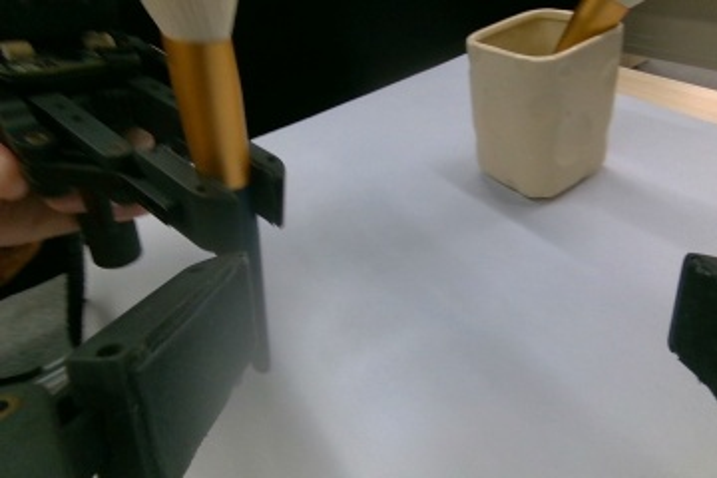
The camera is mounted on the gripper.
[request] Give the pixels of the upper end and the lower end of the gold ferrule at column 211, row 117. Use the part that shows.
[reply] column 194, row 36 and column 227, row 190
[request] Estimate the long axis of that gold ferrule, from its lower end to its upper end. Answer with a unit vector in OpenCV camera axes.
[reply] [0.00, -0.78, -0.63]
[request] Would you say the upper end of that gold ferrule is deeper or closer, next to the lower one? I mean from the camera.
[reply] Closer
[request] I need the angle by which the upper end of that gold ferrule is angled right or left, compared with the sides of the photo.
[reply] 12 degrees left
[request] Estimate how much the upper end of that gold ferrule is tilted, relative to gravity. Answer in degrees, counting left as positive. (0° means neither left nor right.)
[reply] -14
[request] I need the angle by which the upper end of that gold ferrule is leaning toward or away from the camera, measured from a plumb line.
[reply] 5 degrees toward
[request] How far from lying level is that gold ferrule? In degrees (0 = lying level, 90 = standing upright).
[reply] 75 degrees
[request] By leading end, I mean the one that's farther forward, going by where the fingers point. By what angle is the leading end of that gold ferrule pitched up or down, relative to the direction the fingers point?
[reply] 69 degrees down
